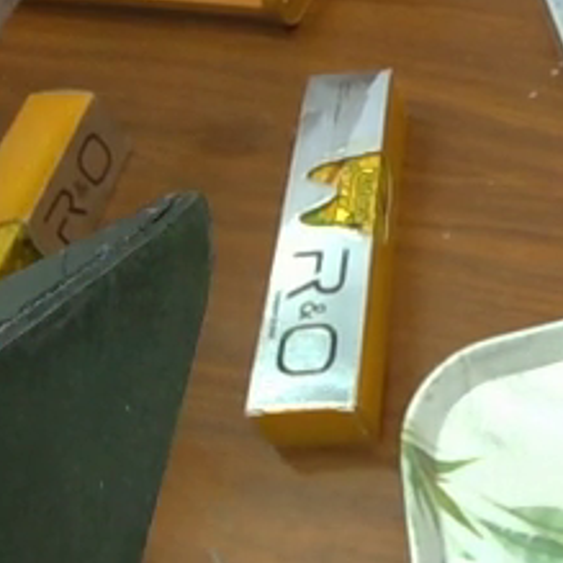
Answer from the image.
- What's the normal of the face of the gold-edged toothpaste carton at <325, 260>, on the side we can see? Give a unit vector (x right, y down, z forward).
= [-0.32, -0.50, -0.80]
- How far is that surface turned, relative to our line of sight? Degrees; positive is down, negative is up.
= -33
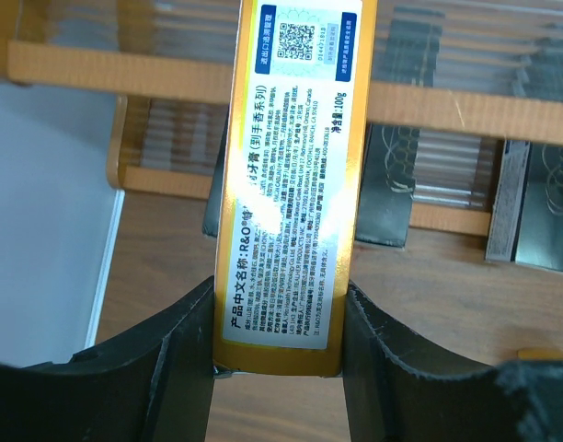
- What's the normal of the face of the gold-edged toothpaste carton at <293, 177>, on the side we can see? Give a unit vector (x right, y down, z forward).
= [-0.07, -0.01, -1.00]
